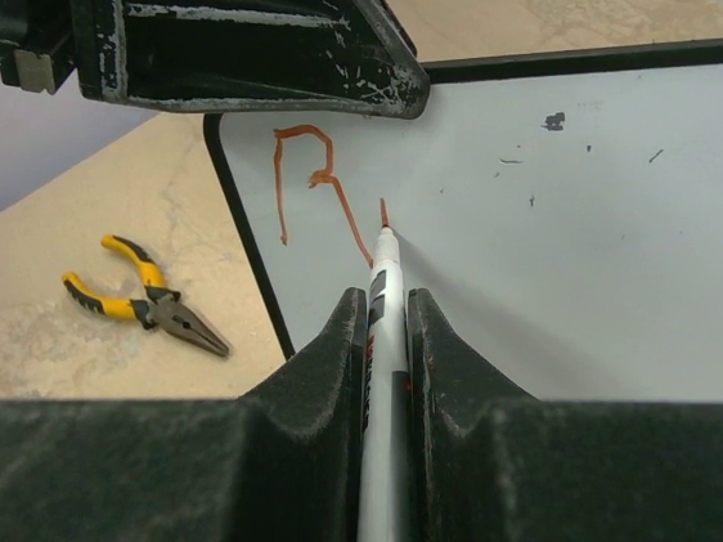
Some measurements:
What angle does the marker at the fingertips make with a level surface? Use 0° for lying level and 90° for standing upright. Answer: 31 deg
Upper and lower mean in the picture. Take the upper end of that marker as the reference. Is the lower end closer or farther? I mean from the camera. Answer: closer
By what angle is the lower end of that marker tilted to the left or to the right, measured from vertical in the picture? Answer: 0 deg
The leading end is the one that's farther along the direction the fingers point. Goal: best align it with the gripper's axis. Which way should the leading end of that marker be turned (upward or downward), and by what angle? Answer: turn it 25 deg upward
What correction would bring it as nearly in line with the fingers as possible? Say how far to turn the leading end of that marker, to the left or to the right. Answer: turn it 1 deg to the right
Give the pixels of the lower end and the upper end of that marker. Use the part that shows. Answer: 386,541 and 387,200
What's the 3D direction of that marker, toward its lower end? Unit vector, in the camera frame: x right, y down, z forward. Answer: [-0.04, 0.42, -0.90]
